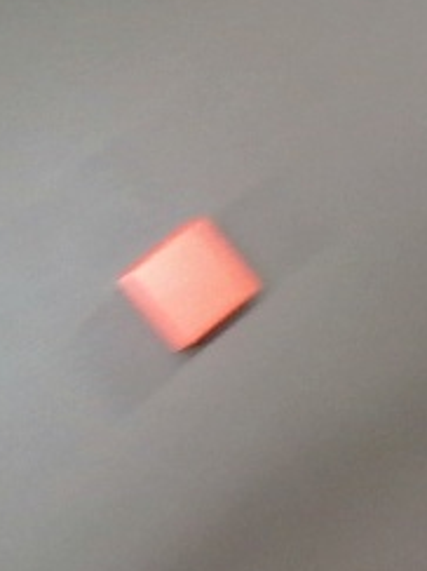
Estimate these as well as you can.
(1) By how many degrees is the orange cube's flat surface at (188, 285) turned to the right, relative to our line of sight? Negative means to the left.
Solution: 4
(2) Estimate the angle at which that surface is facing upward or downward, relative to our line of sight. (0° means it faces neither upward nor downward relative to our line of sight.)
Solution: 6° up
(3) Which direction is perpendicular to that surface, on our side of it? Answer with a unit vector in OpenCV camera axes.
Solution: x=0.10, y=-0.11, z=-0.99
